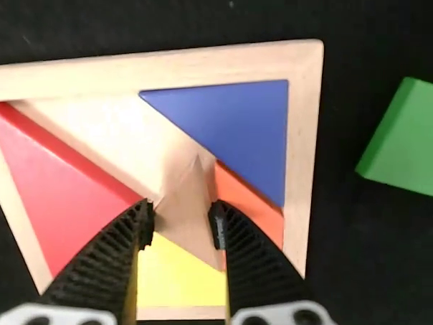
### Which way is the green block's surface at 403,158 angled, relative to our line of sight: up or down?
down

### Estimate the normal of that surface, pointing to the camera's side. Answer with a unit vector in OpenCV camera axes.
(-0.03, 0.45, -0.89)

